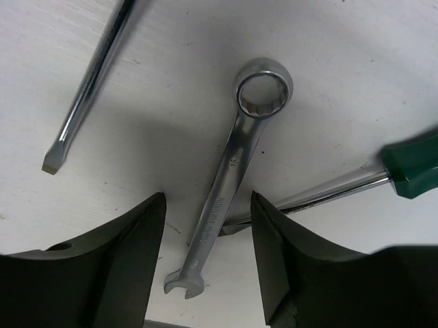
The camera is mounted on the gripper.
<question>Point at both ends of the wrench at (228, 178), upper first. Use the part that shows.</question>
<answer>(275, 61) and (179, 299)</answer>
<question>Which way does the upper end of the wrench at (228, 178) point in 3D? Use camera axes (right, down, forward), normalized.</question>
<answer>[0.27, -0.75, -0.60]</answer>
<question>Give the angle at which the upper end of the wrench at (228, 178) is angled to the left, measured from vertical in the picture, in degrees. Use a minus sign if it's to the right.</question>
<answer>-22</answer>
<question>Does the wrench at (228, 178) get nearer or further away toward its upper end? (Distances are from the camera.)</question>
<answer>Nearer</answer>
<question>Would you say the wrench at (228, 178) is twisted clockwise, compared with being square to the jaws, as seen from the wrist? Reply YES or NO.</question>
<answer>YES</answer>
